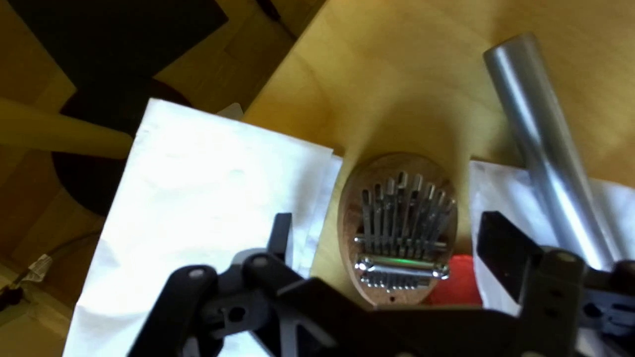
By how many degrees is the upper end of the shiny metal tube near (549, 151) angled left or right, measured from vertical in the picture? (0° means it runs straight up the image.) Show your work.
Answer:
Ends: upper (508, 39); lower (594, 271)
Result: 20° left
